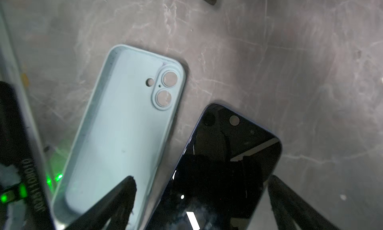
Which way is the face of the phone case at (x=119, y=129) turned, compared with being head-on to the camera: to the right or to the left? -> Left
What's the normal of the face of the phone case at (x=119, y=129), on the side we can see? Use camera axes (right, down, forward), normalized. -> (-0.08, -0.04, -1.00)
